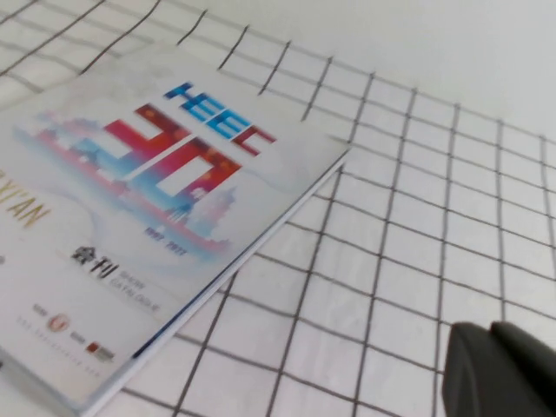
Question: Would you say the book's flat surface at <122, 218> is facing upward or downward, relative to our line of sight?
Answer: up

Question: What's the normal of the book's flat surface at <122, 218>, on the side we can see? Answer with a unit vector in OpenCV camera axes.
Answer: x=0.25, y=-0.66, z=-0.71

